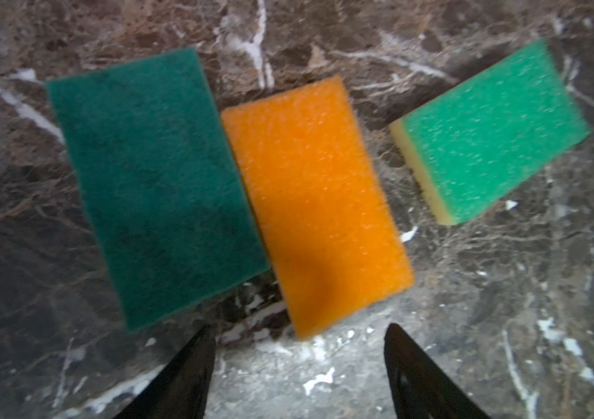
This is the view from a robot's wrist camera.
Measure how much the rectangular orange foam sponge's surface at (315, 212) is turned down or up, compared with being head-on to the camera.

3° up

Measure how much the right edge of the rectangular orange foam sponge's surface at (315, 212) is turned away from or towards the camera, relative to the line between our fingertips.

7° away

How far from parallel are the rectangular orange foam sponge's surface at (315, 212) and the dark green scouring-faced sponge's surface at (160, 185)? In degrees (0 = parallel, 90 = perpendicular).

2°

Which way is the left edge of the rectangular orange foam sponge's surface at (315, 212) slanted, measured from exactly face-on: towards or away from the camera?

towards

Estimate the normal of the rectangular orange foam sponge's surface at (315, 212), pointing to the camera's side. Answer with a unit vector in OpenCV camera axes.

(0.14, -0.06, -0.99)

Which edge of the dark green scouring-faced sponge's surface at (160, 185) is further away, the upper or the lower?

upper

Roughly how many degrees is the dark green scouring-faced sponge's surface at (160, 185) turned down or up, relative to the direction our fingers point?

33° up

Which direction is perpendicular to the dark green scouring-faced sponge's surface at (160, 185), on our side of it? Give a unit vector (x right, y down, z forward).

(0.15, -0.08, -0.98)

